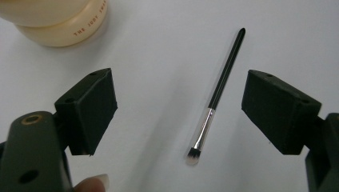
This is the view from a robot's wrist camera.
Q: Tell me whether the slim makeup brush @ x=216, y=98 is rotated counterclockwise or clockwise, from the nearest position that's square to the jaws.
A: clockwise
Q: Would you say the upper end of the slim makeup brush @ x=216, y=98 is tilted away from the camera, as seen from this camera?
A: yep
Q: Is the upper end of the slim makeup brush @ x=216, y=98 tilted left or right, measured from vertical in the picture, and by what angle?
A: 21 deg right
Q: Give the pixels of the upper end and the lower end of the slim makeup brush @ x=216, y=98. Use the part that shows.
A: x=243, y=28 and x=190, y=164
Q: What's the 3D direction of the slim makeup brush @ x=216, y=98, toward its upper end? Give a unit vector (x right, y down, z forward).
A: x=0.41, y=-0.88, z=0.26
